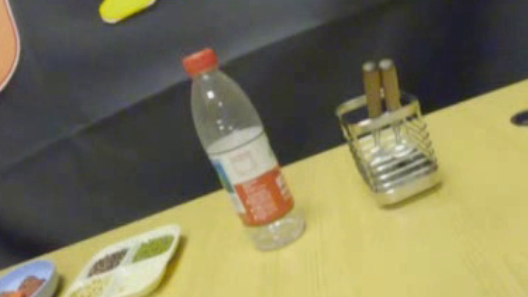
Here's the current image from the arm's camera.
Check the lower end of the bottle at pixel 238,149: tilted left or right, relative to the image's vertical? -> right
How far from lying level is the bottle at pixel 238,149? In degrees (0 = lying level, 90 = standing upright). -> 85°
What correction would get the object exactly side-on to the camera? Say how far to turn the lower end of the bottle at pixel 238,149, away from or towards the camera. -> turn it towards the camera by 9°
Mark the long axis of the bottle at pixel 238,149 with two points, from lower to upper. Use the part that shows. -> 284,245 and 196,52
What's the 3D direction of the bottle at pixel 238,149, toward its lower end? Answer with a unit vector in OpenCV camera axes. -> x=0.36, y=0.92, z=0.17
